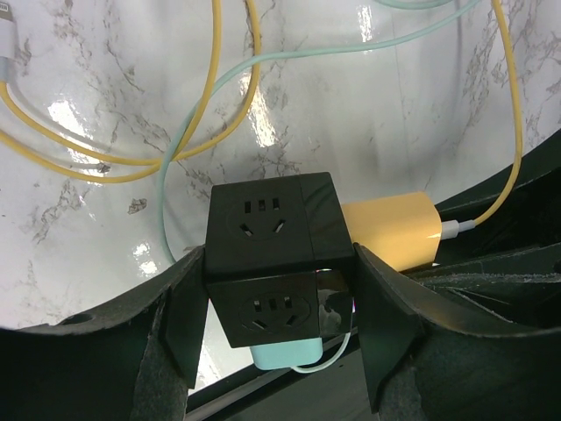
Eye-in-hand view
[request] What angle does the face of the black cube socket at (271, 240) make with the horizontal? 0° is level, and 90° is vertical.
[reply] 70°.
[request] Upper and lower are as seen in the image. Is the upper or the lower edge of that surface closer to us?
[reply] Lower.
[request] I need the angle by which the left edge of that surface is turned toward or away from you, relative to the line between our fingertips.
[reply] 4° away.
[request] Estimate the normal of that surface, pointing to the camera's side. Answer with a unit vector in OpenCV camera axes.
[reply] (-0.08, -0.73, -0.68)
